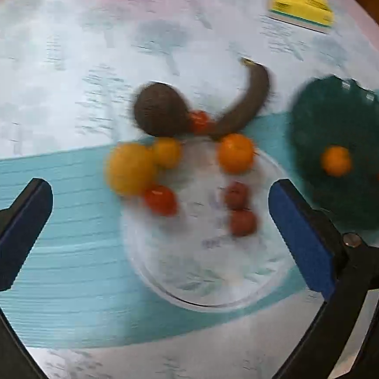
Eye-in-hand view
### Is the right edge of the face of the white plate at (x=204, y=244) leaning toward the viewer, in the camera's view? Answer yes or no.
No

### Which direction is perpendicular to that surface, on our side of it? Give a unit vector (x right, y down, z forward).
x=0.14, y=-0.29, z=-0.95

